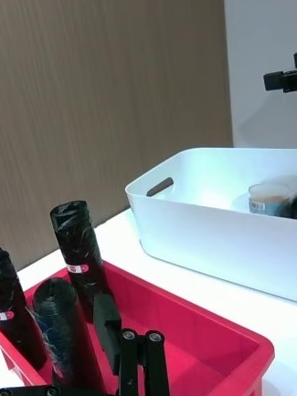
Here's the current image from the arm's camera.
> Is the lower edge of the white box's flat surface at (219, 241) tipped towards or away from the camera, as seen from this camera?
Away from the camera
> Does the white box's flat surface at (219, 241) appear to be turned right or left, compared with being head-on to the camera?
Left
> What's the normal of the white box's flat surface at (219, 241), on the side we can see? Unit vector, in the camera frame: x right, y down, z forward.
x=-0.57, y=0.49, z=-0.66
